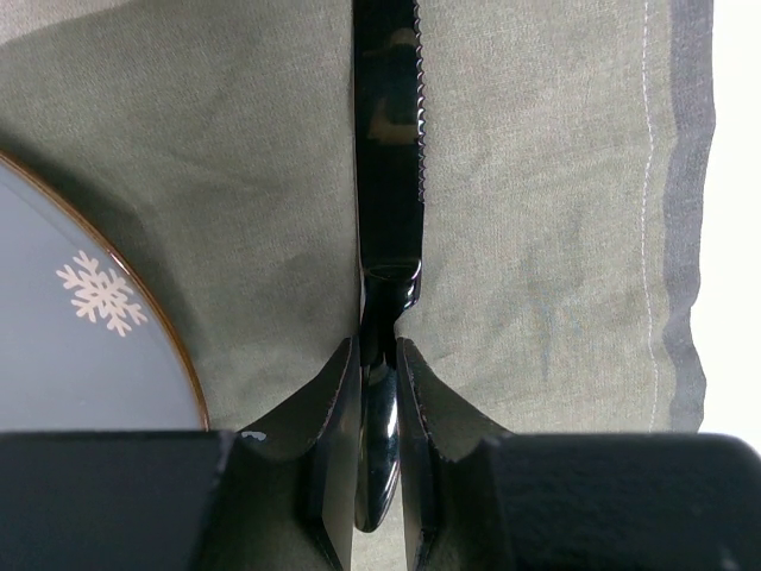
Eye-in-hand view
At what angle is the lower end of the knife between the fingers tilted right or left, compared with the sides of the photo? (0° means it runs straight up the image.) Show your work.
Ends: lower (375, 531); upper (396, 0)
Result: Left by 2°
